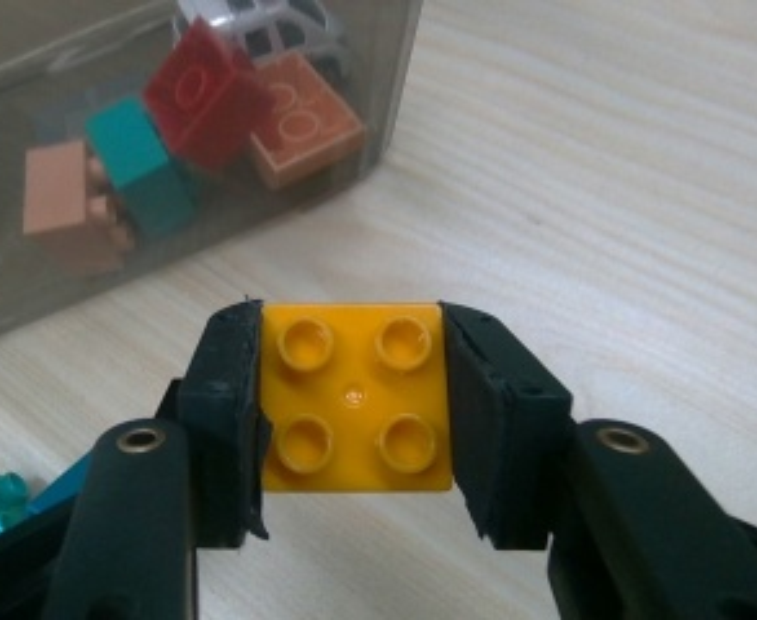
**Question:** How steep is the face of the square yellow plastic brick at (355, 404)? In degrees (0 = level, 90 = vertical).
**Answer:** 10 degrees

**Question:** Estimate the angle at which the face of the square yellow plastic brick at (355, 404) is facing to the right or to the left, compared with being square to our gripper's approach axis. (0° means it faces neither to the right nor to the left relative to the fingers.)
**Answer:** left by 2 degrees

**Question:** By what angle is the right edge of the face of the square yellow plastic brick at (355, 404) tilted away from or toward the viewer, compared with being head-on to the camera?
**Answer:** away by 4 degrees

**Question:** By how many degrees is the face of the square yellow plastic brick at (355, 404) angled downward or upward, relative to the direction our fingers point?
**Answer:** up by 32 degrees

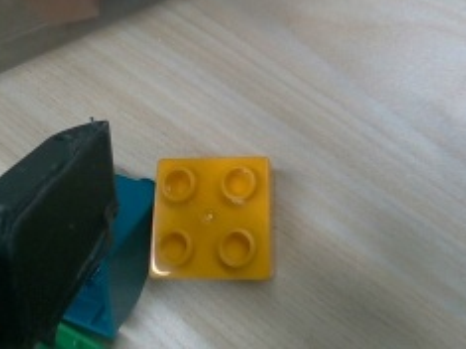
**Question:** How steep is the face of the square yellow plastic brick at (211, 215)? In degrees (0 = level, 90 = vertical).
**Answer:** 2 degrees

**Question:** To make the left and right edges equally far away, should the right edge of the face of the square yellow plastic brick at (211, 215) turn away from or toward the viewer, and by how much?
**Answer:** turn it away from the viewer by 11 degrees

